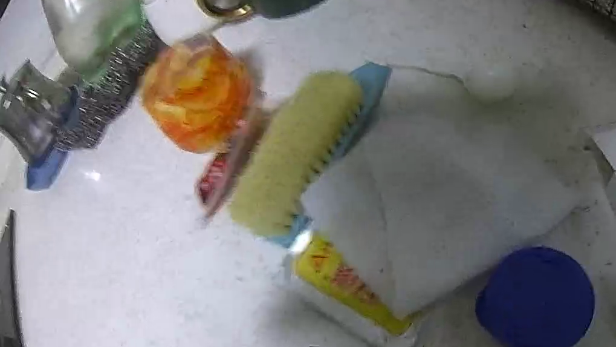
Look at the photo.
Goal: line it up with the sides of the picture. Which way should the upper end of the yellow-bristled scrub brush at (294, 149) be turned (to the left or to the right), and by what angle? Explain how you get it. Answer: Ends: upper (347, 73); lower (249, 230)
Result: Turn it left by 32 degrees.
